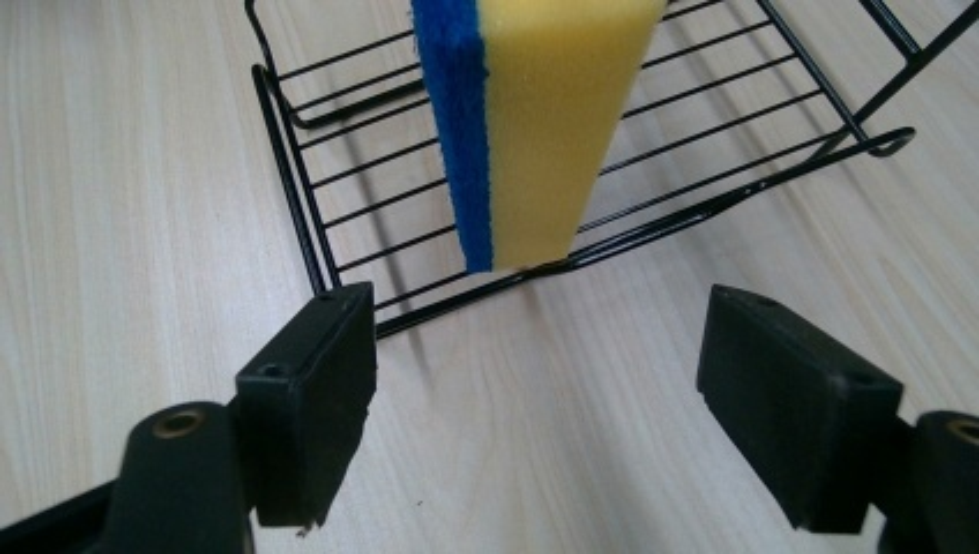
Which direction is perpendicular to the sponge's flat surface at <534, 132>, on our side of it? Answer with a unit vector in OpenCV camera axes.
(0.17, 0.94, -0.29)
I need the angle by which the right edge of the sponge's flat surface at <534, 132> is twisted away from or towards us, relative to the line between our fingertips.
Away from us by 10°.
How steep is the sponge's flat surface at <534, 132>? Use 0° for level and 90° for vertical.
89°.
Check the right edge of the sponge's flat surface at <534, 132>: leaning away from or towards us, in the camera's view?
Away from us.
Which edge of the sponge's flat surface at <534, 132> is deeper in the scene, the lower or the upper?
The lower edge.
